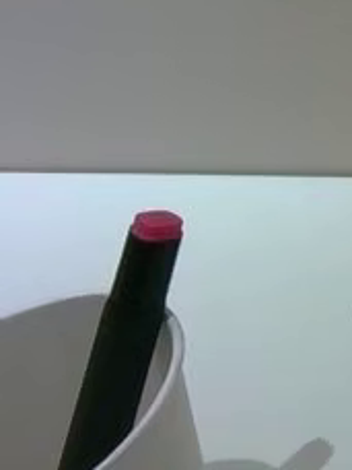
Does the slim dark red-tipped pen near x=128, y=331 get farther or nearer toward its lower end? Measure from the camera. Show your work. Ends: lower x=88, y=469; upper x=162, y=210
Axis, upper to lower (right, down, forward): [-0.17, 0.94, 0.30]
Result: Farther
